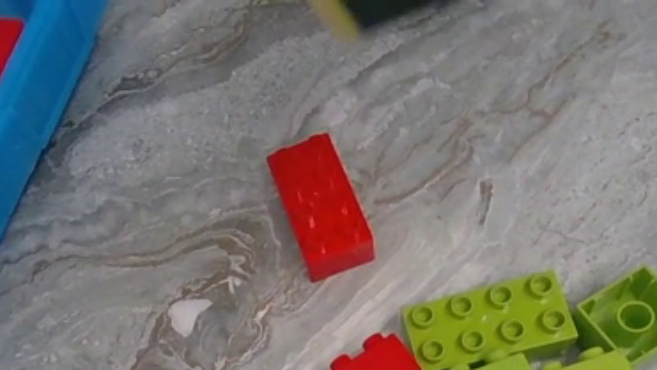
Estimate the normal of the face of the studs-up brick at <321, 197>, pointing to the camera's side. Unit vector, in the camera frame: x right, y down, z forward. x=-0.11, y=-0.57, z=-0.81
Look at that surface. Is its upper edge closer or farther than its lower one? Farther.
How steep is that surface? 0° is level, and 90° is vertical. 1 degree.
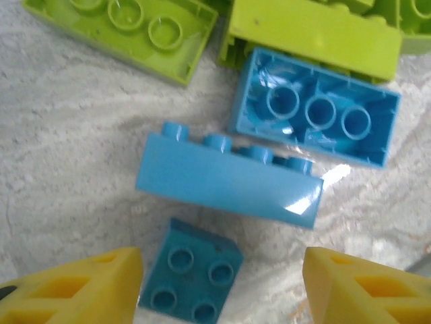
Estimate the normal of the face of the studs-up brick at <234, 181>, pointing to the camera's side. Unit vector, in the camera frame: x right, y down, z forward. x=0.13, y=0.06, z=-0.99
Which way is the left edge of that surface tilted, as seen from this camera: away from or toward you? Toward me.
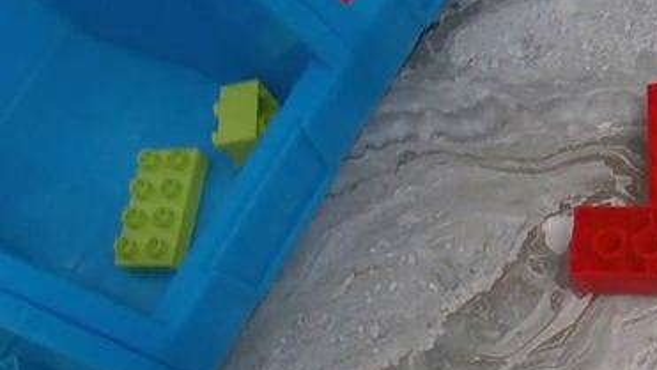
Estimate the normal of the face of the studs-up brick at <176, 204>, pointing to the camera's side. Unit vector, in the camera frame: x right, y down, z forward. x=-0.39, y=-0.49, z=-0.78
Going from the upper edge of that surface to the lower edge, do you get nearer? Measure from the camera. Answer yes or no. Yes.
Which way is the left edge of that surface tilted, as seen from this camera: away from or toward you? Away from me.
